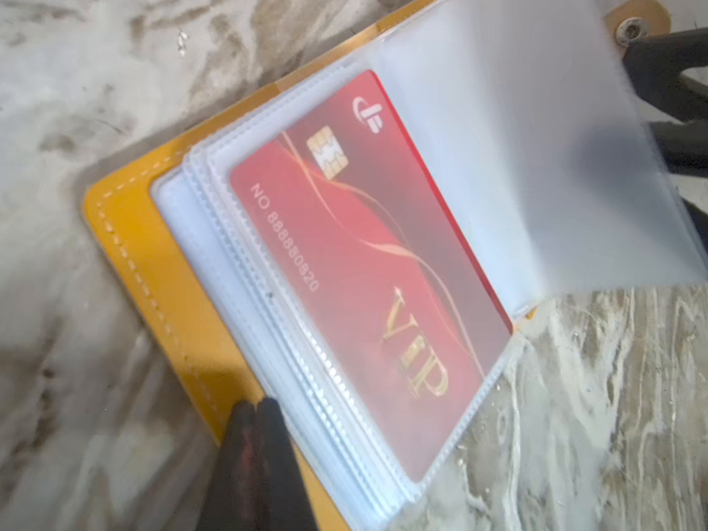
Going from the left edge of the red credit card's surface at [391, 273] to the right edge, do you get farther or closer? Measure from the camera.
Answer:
farther
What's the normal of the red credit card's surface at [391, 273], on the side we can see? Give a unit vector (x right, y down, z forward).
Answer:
(0.63, -0.03, -0.78)
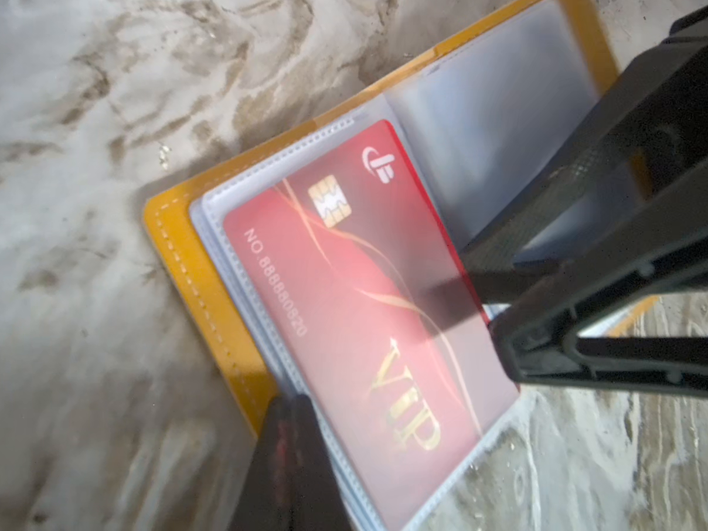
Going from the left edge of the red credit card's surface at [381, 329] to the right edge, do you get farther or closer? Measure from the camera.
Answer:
farther
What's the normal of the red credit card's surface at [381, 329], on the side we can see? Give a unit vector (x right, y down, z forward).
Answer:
(0.49, 0.01, -0.87)
